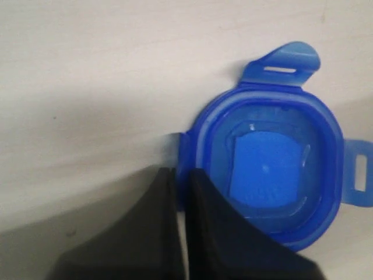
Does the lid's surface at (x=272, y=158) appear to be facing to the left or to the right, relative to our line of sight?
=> Right.
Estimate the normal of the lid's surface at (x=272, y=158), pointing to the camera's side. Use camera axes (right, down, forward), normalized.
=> [0.22, 0.06, -0.97]
